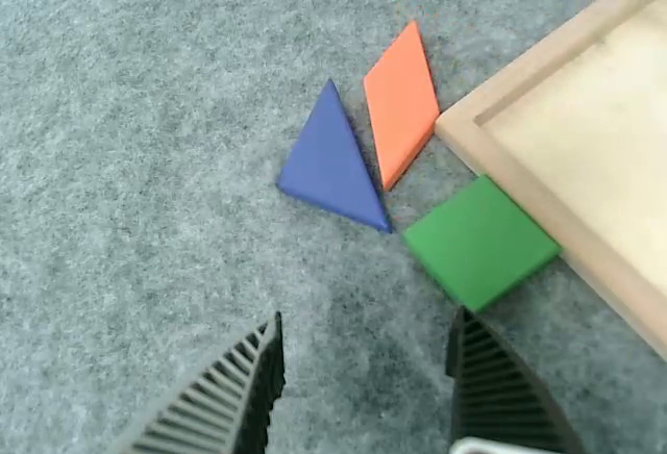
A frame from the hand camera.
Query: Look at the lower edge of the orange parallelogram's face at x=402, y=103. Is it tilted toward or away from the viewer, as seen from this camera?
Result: toward the viewer
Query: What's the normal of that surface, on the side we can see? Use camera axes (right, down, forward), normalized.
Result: (-0.16, -0.37, -0.91)
